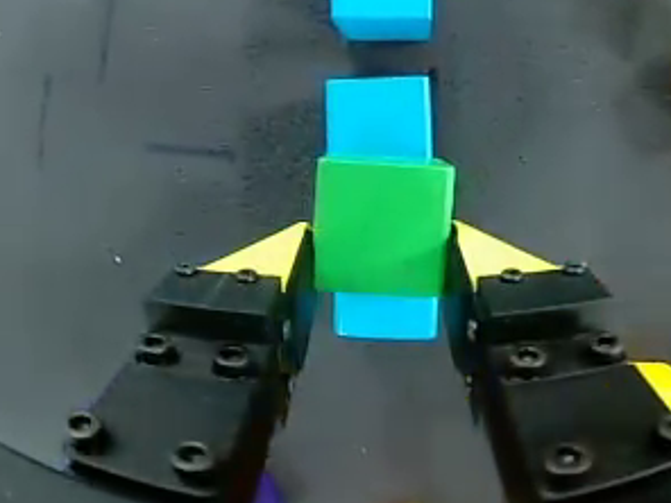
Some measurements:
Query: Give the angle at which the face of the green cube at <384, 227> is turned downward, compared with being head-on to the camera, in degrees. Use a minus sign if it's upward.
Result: 12
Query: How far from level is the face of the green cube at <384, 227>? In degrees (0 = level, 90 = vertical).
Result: 2°.
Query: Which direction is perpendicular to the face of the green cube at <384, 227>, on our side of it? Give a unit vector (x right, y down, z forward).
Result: x=-0.11, y=0.25, z=-0.96
